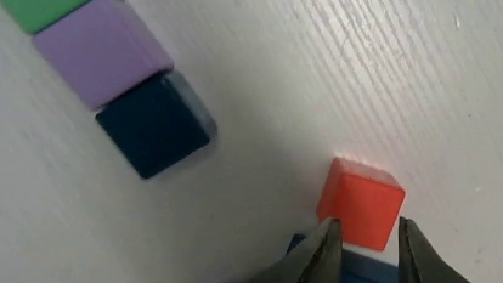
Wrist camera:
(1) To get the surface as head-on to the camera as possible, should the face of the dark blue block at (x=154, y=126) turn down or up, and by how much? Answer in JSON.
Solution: {"turn": "up", "degrees": 9}
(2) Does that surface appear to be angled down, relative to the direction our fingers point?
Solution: nope
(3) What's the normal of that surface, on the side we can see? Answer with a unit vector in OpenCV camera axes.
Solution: [-0.01, 0.19, -0.98]
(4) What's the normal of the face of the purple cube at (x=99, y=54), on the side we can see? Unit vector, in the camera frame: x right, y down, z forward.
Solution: [-0.05, 0.18, -0.98]
